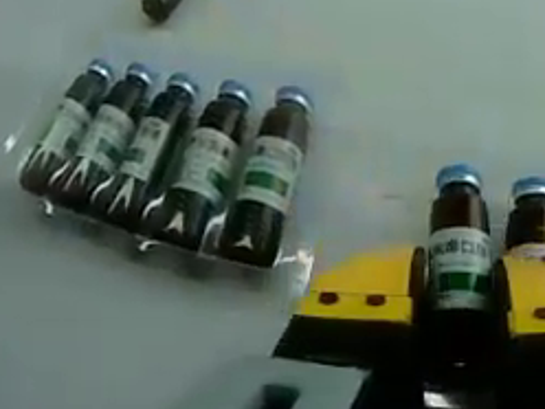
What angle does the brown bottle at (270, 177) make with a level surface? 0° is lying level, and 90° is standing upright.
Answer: 2°
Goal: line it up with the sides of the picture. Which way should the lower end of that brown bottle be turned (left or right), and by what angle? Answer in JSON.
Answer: {"turn": "right", "degrees": 17}
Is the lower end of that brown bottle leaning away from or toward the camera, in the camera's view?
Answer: toward
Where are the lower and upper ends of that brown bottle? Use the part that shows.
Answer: (246, 265) and (299, 89)
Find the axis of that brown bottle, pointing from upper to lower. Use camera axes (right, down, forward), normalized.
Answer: x=-0.27, y=0.86, z=-0.45
